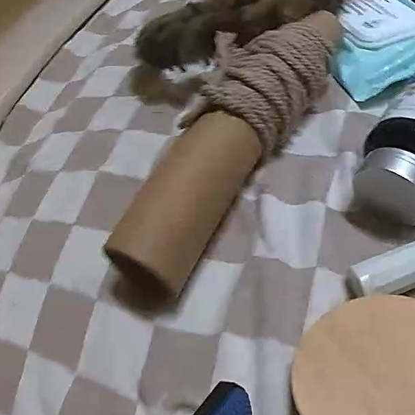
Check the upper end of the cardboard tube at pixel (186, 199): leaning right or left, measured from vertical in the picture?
Right.
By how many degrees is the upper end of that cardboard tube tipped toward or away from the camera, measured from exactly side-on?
Away by 25°.
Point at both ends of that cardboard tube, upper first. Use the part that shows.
(237, 116) and (141, 285)
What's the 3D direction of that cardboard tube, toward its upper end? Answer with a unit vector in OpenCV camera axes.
x=0.44, y=-0.80, z=0.41
